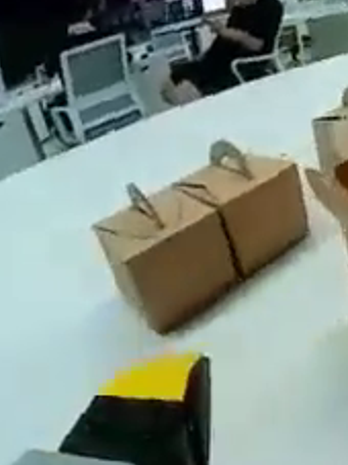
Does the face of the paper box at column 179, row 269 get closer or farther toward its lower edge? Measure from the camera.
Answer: Farther.
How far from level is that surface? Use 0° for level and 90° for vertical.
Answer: 89°.
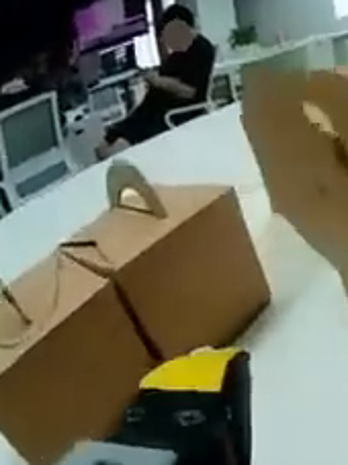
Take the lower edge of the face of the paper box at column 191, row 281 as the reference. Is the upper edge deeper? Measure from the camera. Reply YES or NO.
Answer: NO
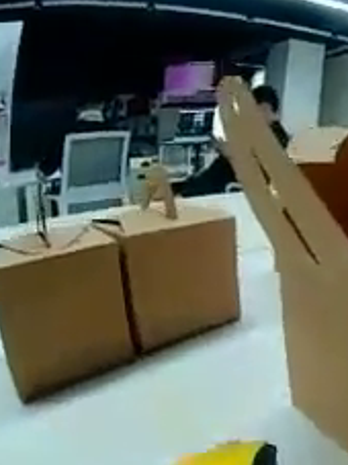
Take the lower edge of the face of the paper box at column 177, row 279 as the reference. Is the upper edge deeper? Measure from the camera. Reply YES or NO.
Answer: NO
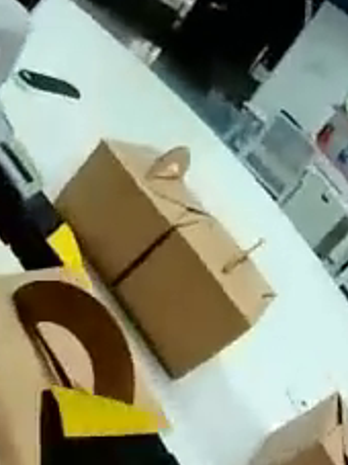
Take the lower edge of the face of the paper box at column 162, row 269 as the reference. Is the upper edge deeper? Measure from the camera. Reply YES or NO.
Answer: NO
